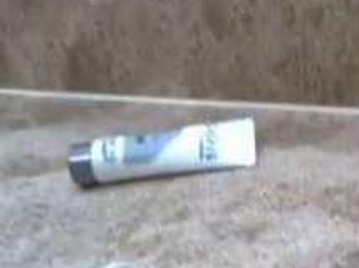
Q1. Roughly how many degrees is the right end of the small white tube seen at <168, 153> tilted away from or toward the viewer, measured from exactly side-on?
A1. 9 degrees toward

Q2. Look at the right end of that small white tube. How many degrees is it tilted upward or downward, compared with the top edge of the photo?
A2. 8 degrees up

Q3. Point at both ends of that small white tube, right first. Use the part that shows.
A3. <256, 140> and <68, 167>

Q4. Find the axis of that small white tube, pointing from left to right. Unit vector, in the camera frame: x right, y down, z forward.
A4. x=0.98, y=-0.12, z=-0.14

